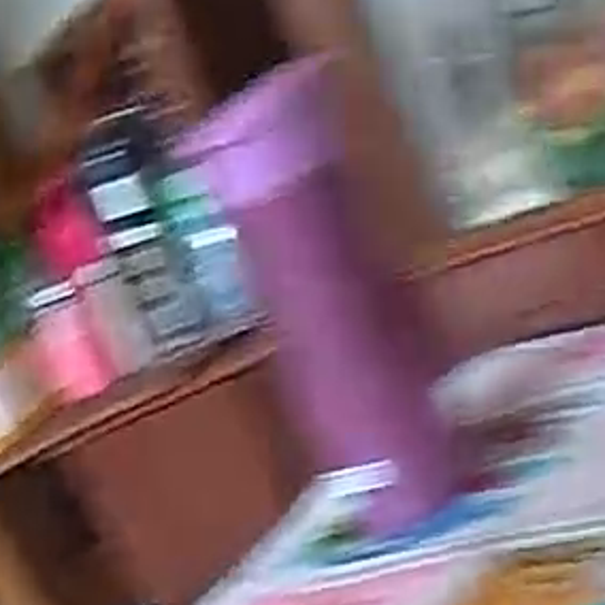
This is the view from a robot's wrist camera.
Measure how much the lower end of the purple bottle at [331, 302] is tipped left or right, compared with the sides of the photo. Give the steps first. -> Ends: lower [429, 519]; upper [242, 84]
Result: 23° right.
